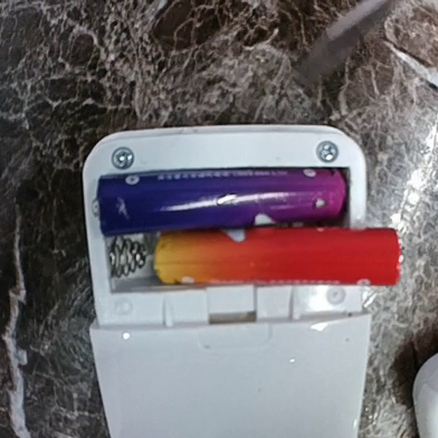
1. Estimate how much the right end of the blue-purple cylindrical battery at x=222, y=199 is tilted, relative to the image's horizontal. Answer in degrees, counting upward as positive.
2
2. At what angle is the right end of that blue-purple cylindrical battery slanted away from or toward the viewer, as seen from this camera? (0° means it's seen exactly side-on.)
5 degrees away.
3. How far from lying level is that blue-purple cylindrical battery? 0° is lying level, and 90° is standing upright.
5 degrees.
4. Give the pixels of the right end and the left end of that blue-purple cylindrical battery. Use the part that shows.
x=346, y=196 and x=98, y=206
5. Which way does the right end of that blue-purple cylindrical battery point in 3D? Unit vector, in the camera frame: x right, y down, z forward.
(1.00, -0.04, 0.06)
